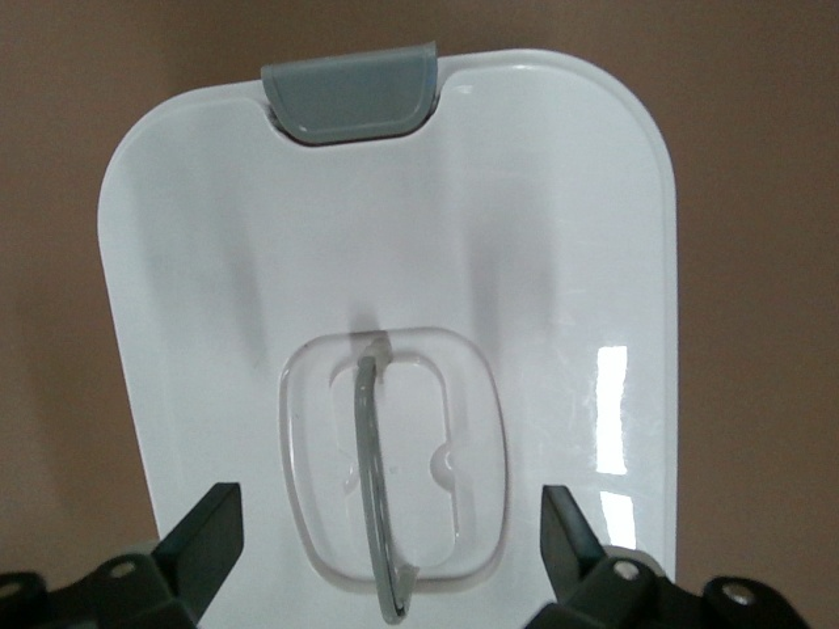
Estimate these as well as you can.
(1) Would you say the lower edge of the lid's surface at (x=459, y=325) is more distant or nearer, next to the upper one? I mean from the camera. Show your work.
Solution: Normal (right, down, forward): [-0.09, 0.21, -0.97]
Result: more distant
